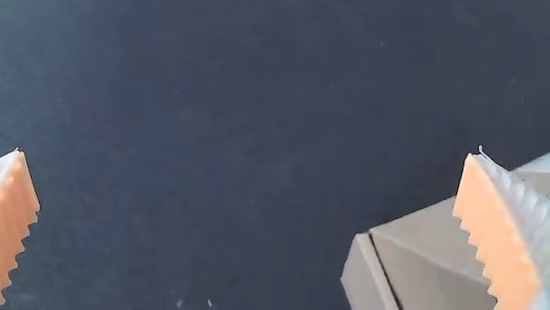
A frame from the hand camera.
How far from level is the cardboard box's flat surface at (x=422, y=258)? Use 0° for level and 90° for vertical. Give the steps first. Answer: Normal (right, down, forward): (-0.03, -0.46, -0.89)
Up: (-0.01, -0.48, -0.88)
Result: 2°
